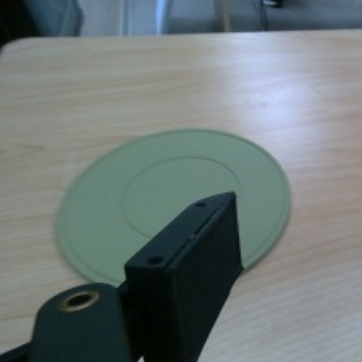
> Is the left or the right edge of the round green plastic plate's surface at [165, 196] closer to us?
right
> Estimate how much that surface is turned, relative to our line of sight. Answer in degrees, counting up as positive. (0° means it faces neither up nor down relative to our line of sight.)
42
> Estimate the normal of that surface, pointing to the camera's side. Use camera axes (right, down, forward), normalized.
(-0.17, -0.69, -0.71)
